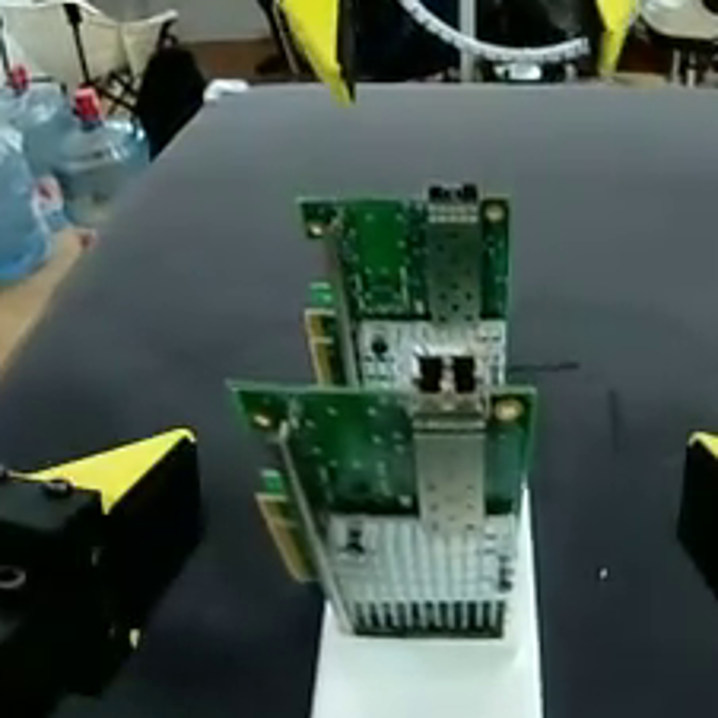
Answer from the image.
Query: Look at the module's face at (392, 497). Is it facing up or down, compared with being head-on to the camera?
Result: Down.
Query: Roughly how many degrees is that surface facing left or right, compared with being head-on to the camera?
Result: Left by 9°.
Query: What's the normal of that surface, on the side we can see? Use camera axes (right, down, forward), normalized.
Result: (-0.13, 0.68, -0.72)
